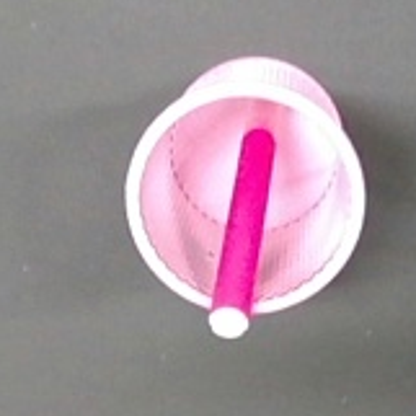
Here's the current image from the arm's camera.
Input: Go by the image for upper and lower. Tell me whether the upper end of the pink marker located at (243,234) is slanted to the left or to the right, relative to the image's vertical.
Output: to the right
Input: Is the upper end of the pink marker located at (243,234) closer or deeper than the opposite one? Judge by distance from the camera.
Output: deeper
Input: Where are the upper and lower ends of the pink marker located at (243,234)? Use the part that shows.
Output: (260,129) and (226,337)
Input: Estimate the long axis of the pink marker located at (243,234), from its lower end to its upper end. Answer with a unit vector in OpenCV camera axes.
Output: x=0.14, y=-0.72, z=0.68
